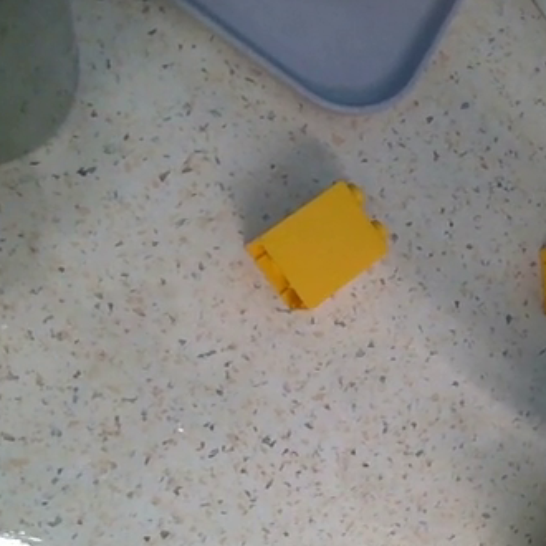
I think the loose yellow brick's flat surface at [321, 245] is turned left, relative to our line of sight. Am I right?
No.
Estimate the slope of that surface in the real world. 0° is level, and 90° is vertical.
1 deg.
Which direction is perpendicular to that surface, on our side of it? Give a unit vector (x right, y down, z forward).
[0.18, -0.05, -0.98]
